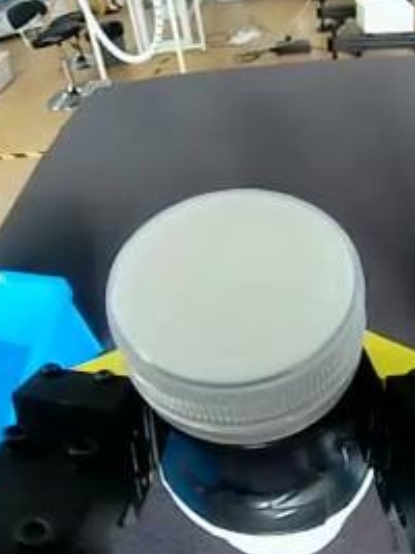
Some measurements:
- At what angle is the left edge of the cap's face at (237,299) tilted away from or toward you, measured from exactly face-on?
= Away by 5 degrees
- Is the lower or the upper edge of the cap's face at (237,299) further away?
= Upper
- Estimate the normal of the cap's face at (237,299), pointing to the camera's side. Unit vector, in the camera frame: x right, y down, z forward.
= x=-0.14, y=-0.49, z=-0.86
